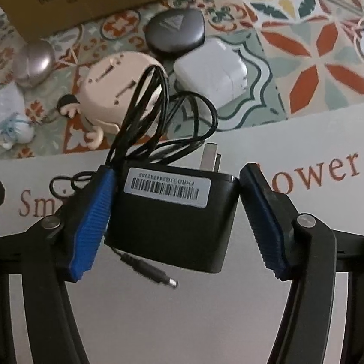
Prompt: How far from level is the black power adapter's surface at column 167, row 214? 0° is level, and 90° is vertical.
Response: 14°

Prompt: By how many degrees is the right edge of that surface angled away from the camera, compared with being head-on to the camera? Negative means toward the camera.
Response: -16

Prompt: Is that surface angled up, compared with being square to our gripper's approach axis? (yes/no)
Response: Yes

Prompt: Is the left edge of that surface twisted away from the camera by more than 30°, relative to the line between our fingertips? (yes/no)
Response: No

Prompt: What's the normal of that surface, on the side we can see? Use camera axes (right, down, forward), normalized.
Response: (-0.22, -0.01, -0.98)

